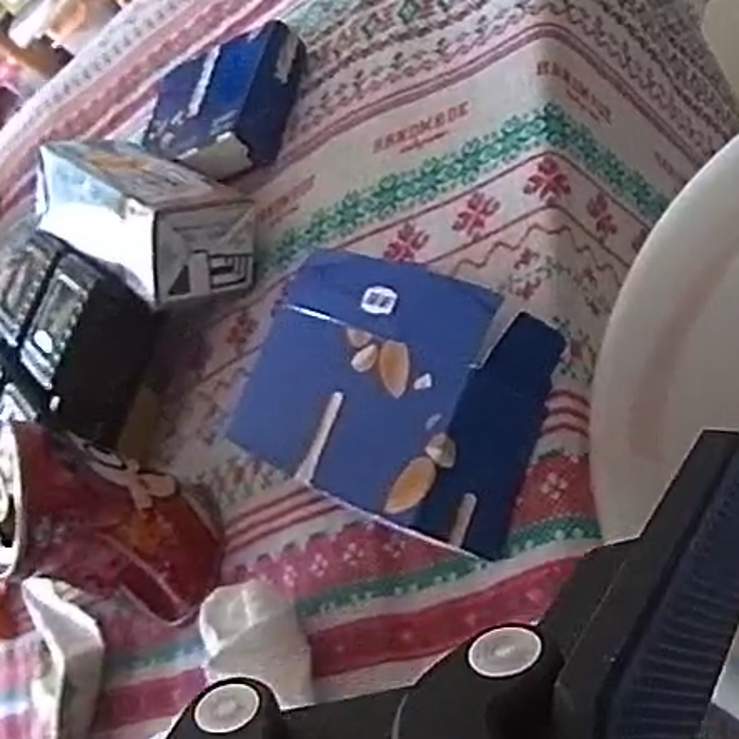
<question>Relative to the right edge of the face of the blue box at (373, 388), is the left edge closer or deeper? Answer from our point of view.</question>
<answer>deeper</answer>
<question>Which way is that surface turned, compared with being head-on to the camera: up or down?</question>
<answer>up</answer>
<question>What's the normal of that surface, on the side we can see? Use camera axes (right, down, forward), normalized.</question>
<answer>(-0.60, -0.41, -0.68)</answer>
